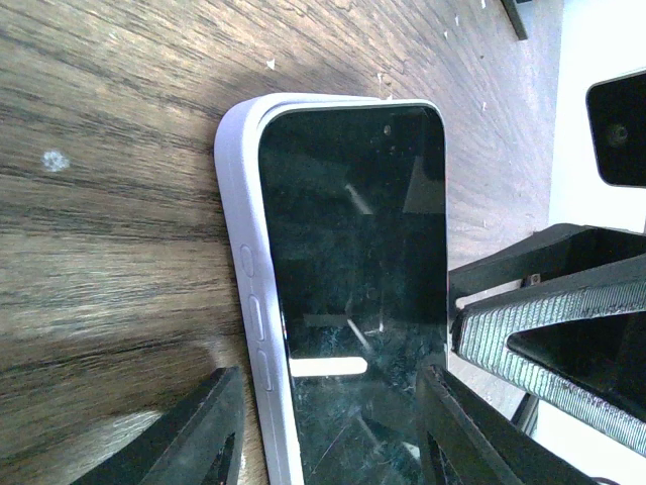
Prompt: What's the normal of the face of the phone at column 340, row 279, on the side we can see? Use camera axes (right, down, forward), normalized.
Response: x=0.64, y=0.11, z=-0.76

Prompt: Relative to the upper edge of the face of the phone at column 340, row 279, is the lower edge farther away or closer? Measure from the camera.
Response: farther away

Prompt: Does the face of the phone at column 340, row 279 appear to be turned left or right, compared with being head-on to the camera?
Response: right

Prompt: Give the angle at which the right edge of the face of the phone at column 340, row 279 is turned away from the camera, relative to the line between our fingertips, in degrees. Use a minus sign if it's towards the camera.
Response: 41

